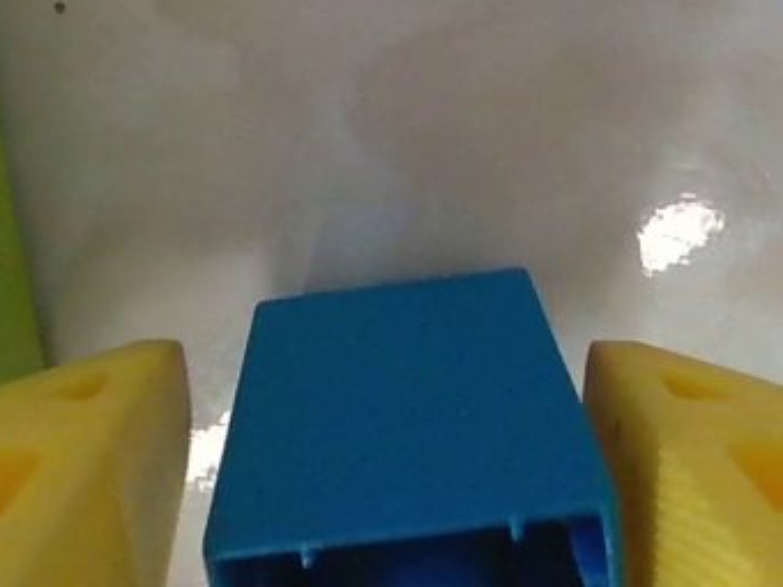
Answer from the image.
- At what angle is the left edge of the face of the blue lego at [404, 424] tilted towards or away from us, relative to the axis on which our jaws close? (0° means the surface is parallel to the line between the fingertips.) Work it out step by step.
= Normal (right, down, forward): [-0.13, -0.89, -0.44]
Line between the fingertips: [1.00, -0.01, 0.01]
Result: 7° away from us.
